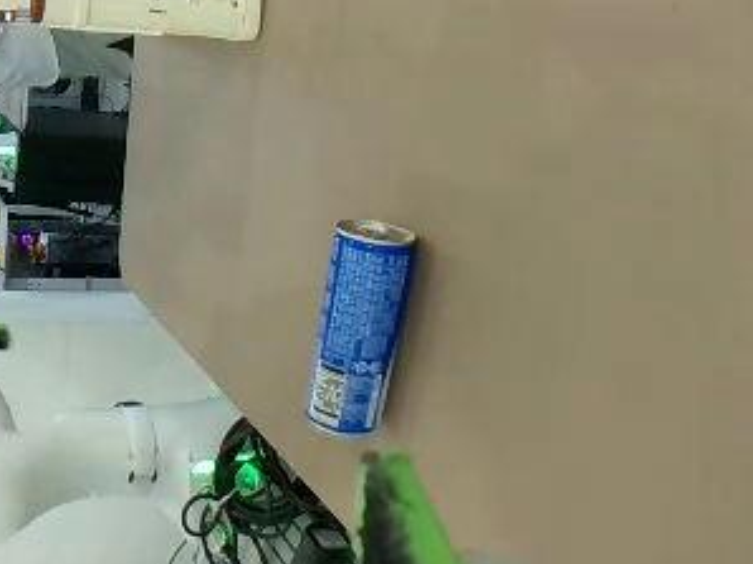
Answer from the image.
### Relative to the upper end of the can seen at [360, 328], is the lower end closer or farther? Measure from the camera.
Farther

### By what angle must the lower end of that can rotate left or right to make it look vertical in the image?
Turn it 9° right

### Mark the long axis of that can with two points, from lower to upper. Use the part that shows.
[342, 435] and [375, 221]

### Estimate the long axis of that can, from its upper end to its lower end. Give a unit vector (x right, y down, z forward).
[-0.14, 0.95, 0.28]

